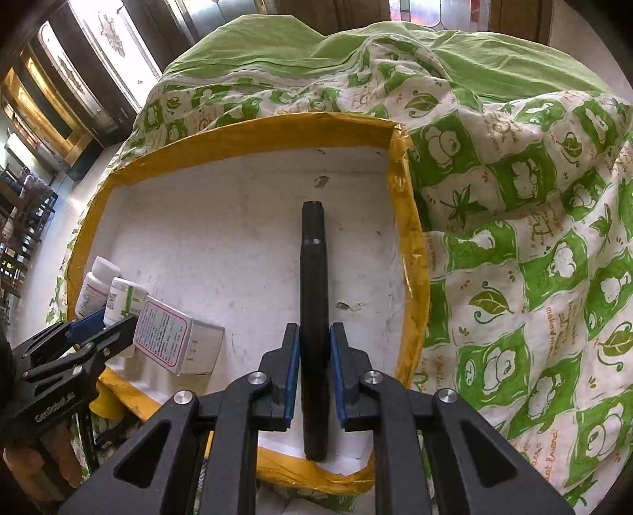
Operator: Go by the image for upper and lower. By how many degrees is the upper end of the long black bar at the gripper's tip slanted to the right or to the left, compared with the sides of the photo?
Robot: 1° to the left
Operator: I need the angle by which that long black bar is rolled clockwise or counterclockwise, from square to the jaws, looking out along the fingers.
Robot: 1° counterclockwise
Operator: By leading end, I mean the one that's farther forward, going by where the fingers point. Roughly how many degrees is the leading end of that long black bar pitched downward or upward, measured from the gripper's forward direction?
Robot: 61° upward
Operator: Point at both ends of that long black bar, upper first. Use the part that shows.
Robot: (312, 201) and (317, 461)
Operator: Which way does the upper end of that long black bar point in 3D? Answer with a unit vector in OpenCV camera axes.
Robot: (-0.02, -0.96, 0.29)
